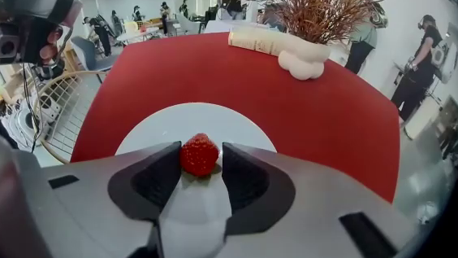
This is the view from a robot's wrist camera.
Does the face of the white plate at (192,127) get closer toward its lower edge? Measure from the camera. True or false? true
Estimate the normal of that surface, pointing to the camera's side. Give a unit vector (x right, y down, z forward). x=0.15, y=-0.56, z=-0.82
